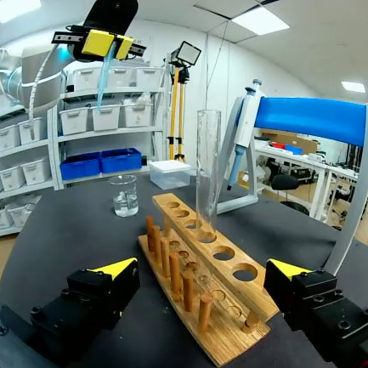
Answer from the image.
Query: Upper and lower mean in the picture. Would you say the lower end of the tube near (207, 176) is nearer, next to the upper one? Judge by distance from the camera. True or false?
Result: False.
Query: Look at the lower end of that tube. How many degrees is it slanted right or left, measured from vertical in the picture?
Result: Left by 2 degrees.
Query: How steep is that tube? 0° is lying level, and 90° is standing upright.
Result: 88 degrees.
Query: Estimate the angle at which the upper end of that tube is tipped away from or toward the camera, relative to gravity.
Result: Toward by 2 degrees.
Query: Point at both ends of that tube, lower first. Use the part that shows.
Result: (205, 242) and (209, 110)
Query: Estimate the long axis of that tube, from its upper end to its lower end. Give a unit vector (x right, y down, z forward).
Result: x=0.02, y=0.94, z=0.34
